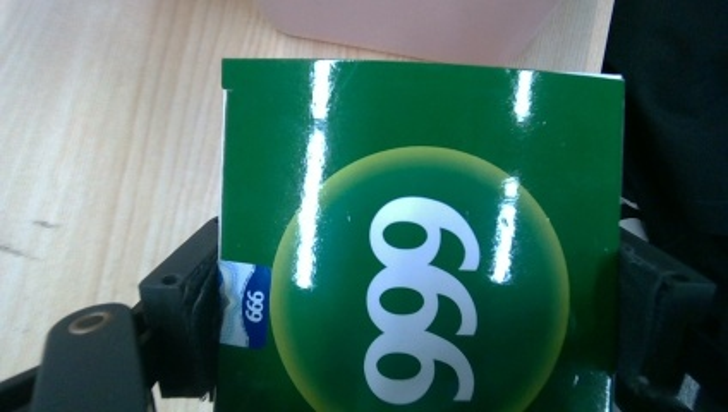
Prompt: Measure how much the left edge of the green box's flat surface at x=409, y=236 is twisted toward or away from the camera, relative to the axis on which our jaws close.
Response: 2 degrees away

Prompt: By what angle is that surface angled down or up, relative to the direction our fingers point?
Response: 16 degrees up

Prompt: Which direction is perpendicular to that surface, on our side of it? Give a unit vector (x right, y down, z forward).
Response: x=-0.03, y=0.02, z=-1.00

